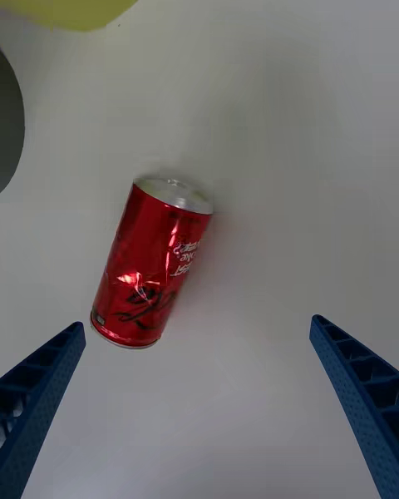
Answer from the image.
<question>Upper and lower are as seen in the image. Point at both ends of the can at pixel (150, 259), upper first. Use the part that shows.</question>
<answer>(180, 178) and (118, 345)</answer>
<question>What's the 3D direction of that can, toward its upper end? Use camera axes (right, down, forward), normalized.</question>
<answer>[0.37, -0.88, -0.31]</answer>
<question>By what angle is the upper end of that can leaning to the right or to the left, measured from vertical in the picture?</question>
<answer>21 deg to the right.</answer>
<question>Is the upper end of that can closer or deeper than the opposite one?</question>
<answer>Closer.</answer>
